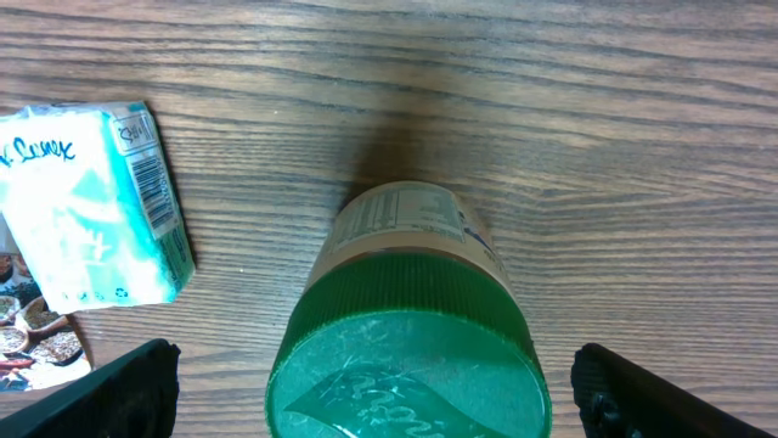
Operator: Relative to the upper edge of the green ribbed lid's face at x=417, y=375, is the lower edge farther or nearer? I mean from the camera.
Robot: Farther.
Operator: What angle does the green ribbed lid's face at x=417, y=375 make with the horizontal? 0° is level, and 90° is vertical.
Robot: 13°.
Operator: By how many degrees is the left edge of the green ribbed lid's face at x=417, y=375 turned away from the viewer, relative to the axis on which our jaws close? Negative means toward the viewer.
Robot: 3
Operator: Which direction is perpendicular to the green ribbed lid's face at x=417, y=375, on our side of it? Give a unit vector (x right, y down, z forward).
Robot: (-0.05, 0.18, -0.98)
